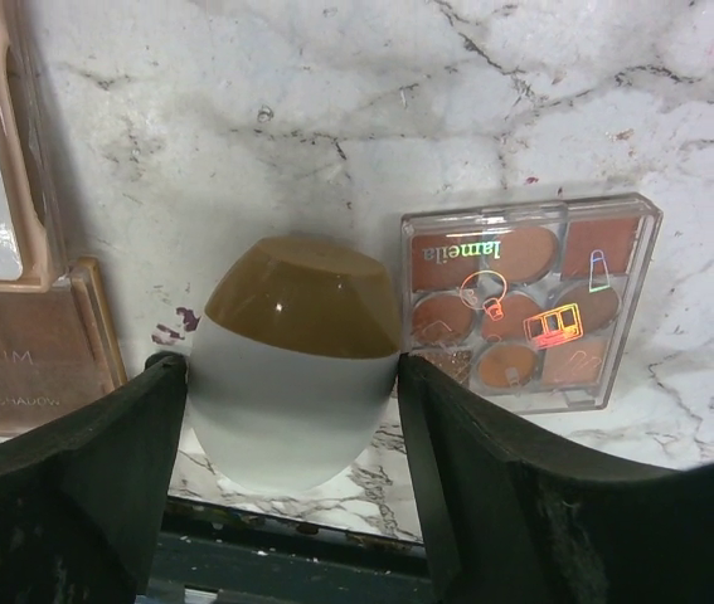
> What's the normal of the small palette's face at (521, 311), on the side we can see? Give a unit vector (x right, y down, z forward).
x=-0.01, y=0.53, z=-0.85
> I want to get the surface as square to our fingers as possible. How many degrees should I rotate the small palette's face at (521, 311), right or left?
turn it 5° right
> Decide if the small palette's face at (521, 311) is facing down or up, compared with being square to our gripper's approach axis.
up
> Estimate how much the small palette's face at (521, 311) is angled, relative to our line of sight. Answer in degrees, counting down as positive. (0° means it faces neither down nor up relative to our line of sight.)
34
